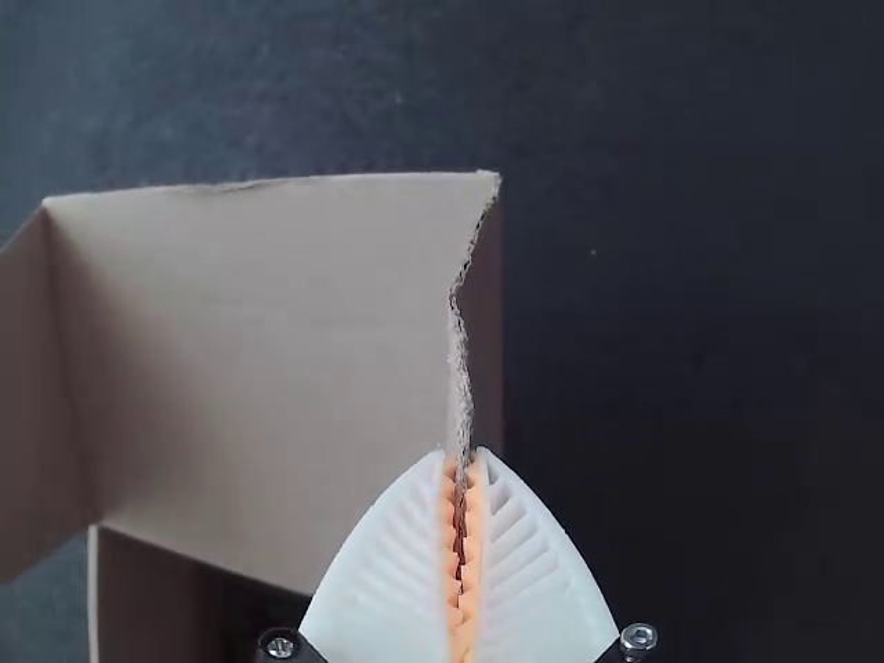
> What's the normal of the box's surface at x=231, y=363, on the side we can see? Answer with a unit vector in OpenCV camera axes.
[-0.35, 0.23, -0.91]
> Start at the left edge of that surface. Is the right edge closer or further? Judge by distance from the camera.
Closer
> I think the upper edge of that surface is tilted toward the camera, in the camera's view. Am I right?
Yes
